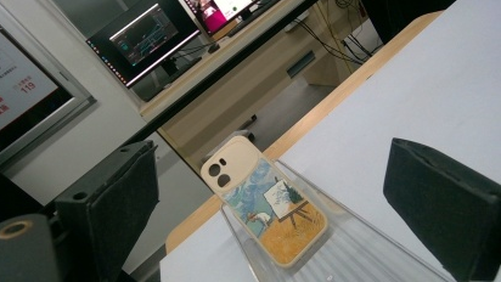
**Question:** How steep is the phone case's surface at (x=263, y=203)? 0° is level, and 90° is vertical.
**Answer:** 40 degrees

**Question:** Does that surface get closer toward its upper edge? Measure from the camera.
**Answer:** no

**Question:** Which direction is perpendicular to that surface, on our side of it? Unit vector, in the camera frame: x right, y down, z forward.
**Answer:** (-0.19, -0.42, -0.89)

